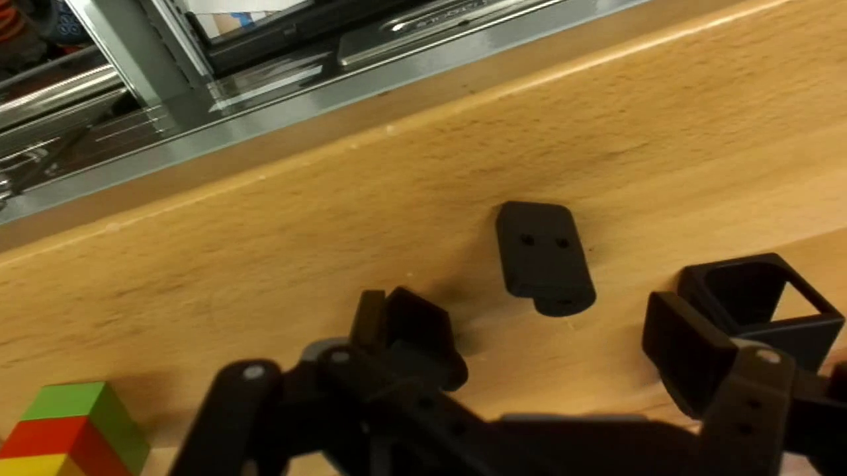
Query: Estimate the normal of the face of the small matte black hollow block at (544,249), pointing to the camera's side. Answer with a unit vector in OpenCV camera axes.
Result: [0.15, -0.62, -0.77]
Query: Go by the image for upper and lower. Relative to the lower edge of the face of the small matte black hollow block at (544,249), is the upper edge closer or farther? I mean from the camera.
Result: Farther.
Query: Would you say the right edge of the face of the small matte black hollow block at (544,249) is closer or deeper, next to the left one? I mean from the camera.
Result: Deeper.
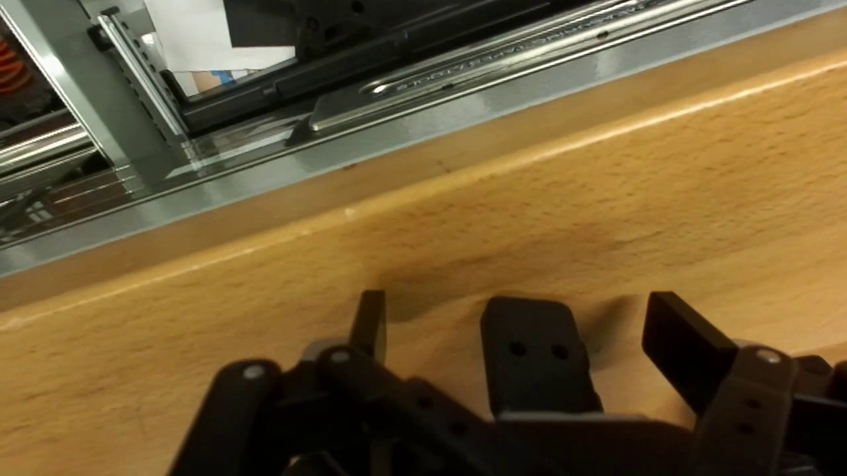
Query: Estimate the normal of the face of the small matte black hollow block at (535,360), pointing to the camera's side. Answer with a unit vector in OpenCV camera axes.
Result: [0.12, -0.72, -0.69]
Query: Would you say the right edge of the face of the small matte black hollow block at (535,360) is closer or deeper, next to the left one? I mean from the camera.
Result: Deeper.
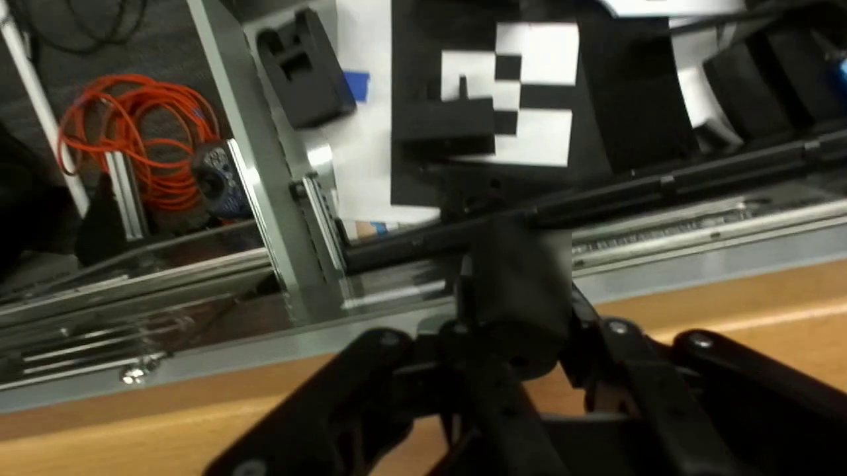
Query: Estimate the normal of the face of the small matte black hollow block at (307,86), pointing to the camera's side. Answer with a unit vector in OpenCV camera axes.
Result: [-0.15, 0.25, -0.96]
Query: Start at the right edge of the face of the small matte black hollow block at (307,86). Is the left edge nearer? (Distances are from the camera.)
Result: No.
